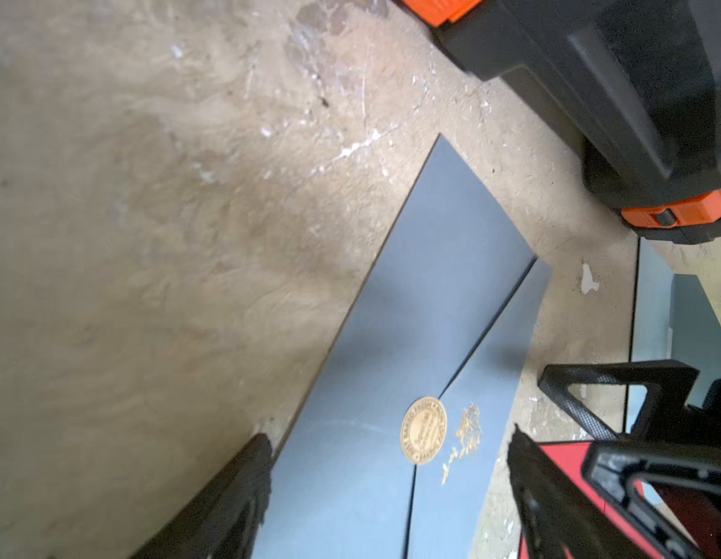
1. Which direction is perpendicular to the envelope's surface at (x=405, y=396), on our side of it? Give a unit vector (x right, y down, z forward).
(0.49, -0.01, -0.87)
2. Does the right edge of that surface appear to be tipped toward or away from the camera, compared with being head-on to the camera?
away
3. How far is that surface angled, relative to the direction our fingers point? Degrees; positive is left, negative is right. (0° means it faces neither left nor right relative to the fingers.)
-39
